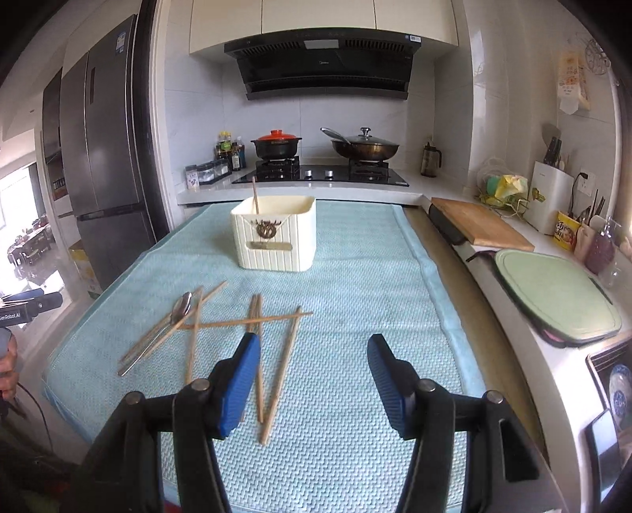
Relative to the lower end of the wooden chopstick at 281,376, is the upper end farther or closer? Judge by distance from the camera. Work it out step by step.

Ends: upper 300,306; lower 263,445
Axis, lower to upper (right, down, forward): (0.12, -0.48, 0.87)
Result: Farther.

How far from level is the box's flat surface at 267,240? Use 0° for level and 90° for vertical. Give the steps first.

Normal (right, down, forward): (-0.12, 0.51, -0.85)
Up: (-0.01, -0.87, -0.50)
Result: 89 deg.

